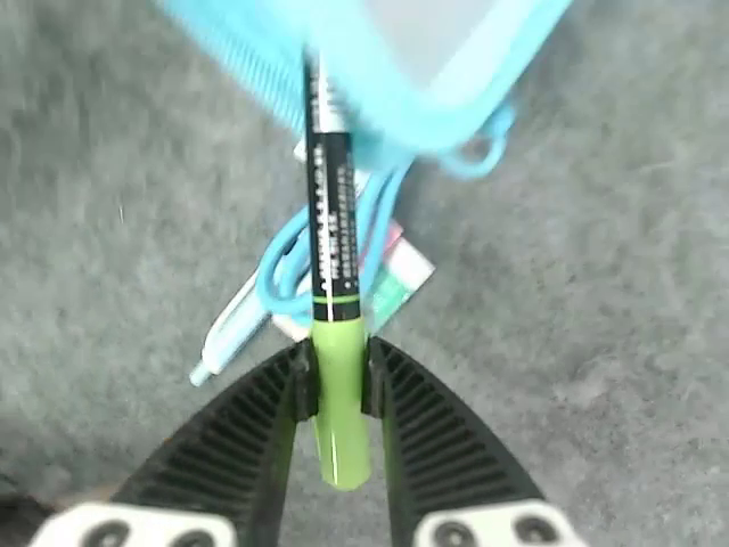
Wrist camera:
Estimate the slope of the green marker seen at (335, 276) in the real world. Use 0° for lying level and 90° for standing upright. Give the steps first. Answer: Ends: lower (345, 490); upper (324, 62)
Axis, upper to lower (right, down, forward): (0.04, 0.99, 0.10)
Up: (0.09, 0.23, -0.97)
Result: 8 degrees
